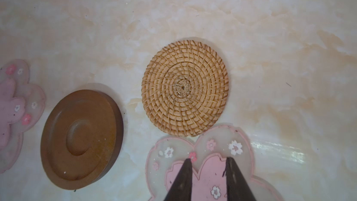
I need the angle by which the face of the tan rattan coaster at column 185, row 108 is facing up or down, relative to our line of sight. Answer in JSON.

{"direction": "up", "degrees": 1}

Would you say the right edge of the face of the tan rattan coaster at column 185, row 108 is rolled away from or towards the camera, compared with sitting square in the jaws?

towards

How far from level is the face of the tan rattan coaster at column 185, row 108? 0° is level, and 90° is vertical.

3 deg

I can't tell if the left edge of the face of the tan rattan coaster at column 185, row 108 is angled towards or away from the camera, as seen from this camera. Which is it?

away

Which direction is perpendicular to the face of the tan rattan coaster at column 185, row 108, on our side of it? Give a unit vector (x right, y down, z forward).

(-0.36, -0.07, -0.93)

